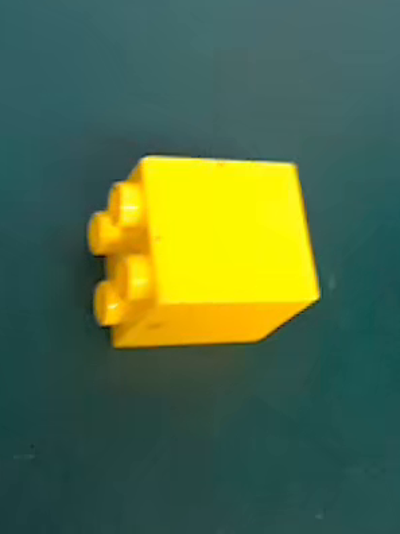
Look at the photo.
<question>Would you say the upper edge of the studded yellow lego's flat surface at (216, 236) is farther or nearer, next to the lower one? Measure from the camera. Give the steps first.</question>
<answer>Normal (right, down, forward): x=0.39, y=-0.34, z=-0.86
Result: farther</answer>
